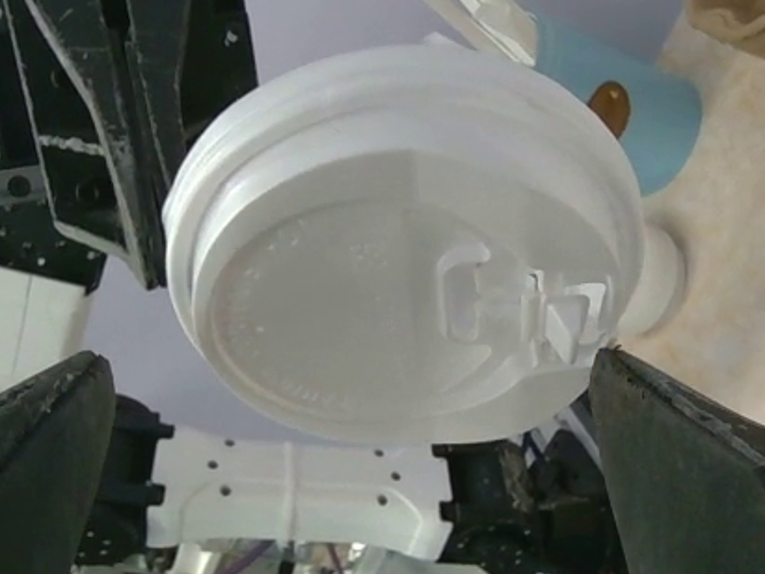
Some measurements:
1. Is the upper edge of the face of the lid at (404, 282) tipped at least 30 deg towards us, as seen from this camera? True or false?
True
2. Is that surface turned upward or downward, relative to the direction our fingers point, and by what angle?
13 deg up
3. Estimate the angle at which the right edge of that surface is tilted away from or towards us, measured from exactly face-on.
5 deg towards
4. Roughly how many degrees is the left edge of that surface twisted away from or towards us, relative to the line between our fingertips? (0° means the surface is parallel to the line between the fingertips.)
6 deg away
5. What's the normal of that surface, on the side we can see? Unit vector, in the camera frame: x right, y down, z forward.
(-0.08, 0.63, -0.77)
